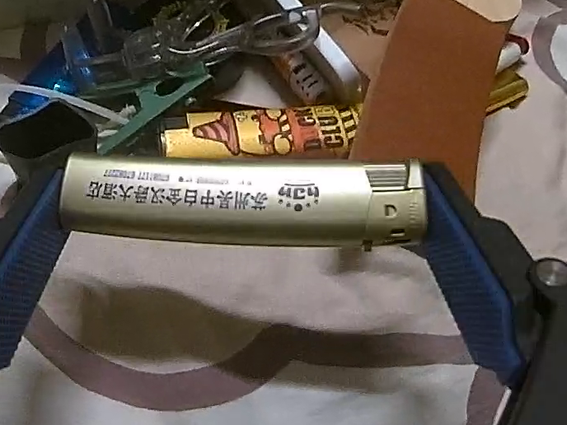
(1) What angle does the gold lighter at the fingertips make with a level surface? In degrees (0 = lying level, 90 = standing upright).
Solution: 8°
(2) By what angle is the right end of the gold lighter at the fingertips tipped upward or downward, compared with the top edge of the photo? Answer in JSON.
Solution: {"direction": "down", "degrees": 3}
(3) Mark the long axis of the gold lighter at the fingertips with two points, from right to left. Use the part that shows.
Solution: (426, 208) and (61, 186)
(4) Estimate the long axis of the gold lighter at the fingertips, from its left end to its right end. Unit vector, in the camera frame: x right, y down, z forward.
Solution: x=1.00, y=0.05, z=0.05
